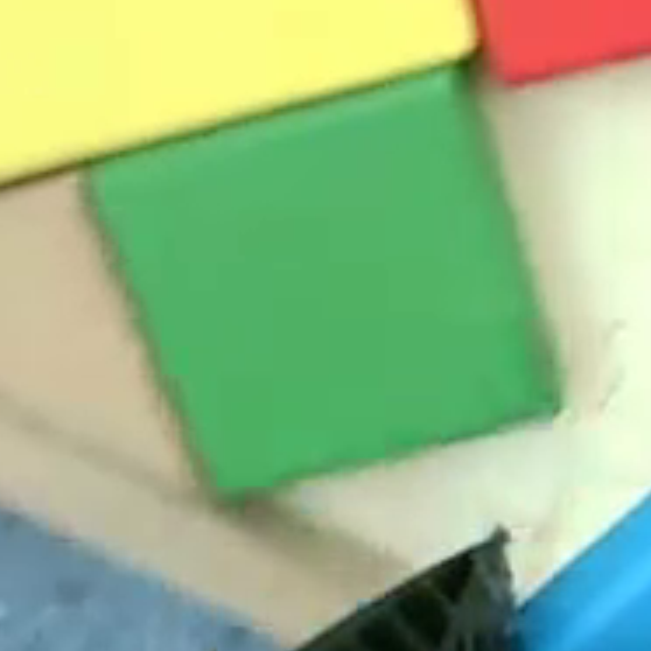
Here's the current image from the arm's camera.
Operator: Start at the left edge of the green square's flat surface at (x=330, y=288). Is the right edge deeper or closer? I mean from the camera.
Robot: closer
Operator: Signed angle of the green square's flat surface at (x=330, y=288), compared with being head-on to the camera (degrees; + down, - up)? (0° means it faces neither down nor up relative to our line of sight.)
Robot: 22
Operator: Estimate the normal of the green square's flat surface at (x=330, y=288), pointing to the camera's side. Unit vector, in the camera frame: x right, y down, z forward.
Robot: [-0.19, 0.39, -0.90]
